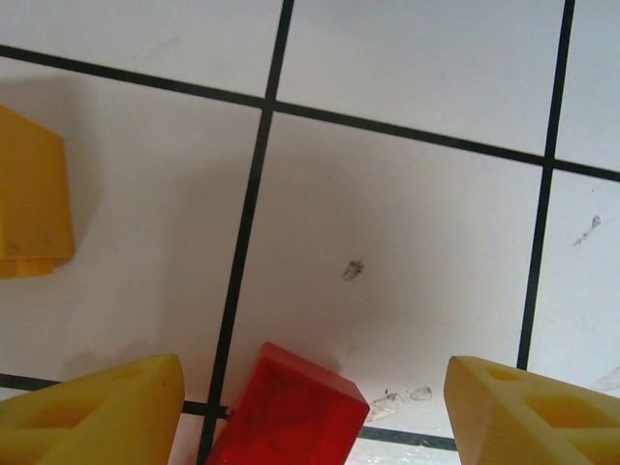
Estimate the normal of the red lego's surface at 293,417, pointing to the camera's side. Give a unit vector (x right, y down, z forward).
[0.03, -0.07, -1.00]
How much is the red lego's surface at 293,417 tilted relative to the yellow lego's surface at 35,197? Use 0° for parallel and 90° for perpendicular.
87°
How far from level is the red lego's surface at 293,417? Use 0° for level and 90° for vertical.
3°
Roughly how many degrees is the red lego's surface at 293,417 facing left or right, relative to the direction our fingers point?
right by 2°
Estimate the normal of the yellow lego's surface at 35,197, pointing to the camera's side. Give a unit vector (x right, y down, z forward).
[0.99, -0.13, -0.02]
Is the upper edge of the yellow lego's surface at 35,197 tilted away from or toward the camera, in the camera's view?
away
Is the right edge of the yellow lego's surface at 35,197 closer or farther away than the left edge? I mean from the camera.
farther away
